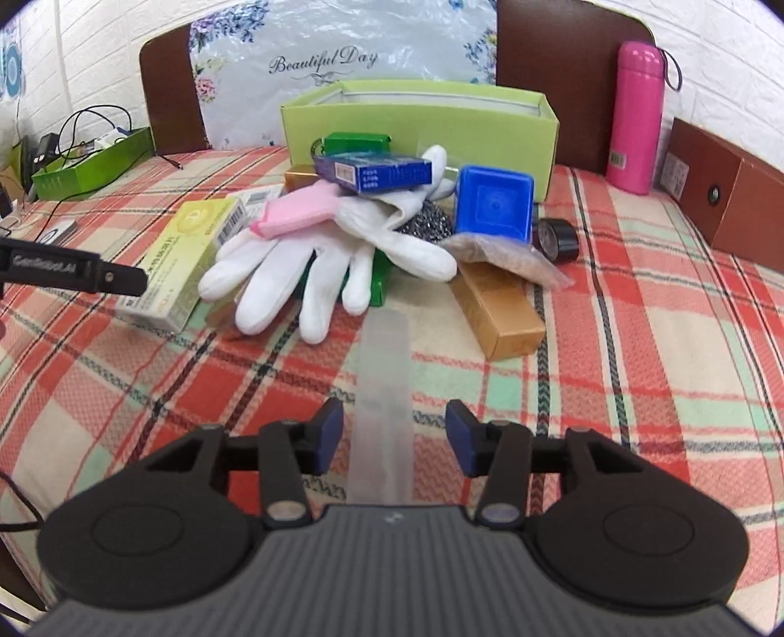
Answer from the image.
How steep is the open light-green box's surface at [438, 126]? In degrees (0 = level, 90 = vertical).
90°

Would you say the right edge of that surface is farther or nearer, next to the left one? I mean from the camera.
Nearer

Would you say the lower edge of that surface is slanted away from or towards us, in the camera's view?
Away

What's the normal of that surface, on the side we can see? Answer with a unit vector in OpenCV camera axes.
[-0.29, 0.68, -0.67]

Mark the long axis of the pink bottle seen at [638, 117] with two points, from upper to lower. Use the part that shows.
[641, 42] and [627, 192]

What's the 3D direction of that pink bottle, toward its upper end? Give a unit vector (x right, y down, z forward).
[-0.07, -0.79, -0.61]

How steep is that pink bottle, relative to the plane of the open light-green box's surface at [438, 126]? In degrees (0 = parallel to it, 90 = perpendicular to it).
6°

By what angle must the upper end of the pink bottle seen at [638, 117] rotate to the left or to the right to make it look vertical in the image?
Turn it 5° left

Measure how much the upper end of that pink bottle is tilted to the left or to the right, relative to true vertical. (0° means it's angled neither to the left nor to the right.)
6° left

